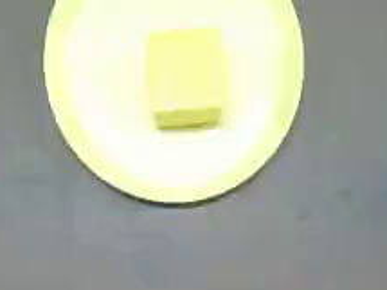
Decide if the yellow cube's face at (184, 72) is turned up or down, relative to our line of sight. Up.
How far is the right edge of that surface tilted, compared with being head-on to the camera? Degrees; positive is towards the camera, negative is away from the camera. 1
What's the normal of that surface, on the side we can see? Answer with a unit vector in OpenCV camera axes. x=0.00, y=-0.13, z=-0.99
